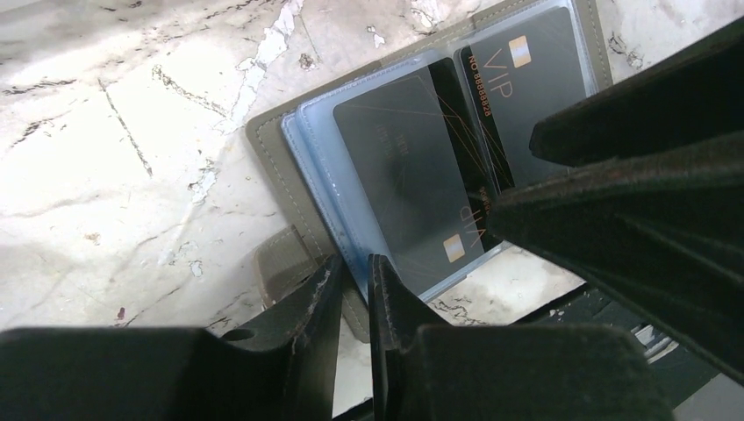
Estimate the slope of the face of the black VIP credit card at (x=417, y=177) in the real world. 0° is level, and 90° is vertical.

4 degrees

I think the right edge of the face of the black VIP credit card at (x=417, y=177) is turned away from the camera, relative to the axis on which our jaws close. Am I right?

yes

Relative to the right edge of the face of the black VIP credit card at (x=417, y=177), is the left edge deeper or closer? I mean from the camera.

closer

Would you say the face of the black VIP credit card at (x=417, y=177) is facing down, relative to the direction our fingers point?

no

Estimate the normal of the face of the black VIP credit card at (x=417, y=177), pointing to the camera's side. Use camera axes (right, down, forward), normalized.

(0.33, 0.19, -0.93)

